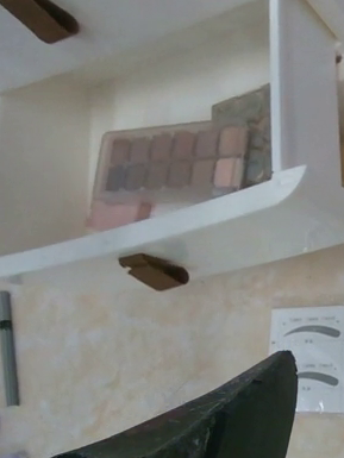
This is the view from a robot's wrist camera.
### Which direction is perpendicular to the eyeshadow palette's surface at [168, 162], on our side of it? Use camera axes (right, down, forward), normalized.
(-0.73, -0.24, -0.65)

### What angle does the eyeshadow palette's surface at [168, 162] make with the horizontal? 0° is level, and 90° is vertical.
3 degrees.

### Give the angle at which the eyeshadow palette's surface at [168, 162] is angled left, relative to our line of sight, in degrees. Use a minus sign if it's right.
49

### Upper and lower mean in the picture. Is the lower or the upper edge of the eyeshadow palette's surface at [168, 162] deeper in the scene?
Upper.

